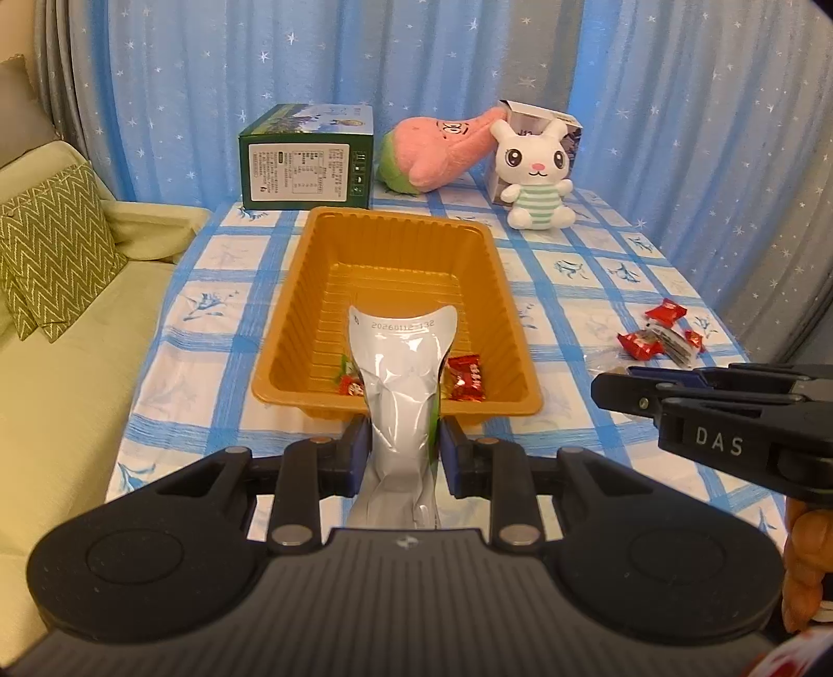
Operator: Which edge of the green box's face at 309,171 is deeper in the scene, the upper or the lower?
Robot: Lower.
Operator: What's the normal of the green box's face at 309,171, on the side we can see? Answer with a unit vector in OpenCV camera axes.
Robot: [0.11, 0.66, -0.74]
